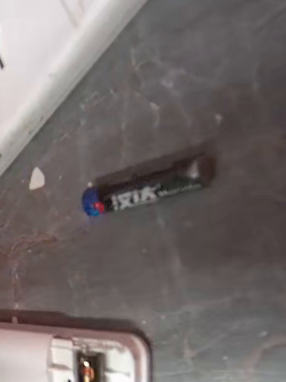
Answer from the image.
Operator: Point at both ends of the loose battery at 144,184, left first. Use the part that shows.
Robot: 82,204 and 216,162
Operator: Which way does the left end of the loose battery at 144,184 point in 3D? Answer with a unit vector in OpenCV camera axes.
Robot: [-0.88, 0.20, 0.44]
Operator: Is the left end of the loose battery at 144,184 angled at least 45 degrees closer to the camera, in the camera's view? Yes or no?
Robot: no
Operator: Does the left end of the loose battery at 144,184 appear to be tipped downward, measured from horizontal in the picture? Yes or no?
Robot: yes
